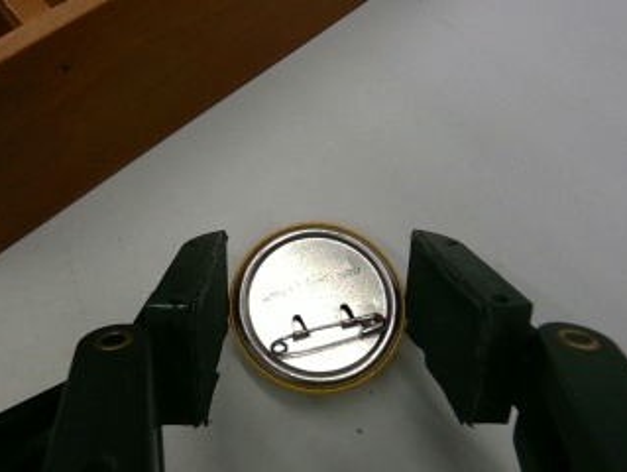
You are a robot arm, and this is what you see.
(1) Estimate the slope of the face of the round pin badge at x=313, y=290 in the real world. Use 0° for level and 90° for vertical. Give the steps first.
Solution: Normal (right, down, forward): x=0.05, y=-0.37, z=-0.93
Up: x=0.01, y=-0.43, z=-0.90
Result: 4°.
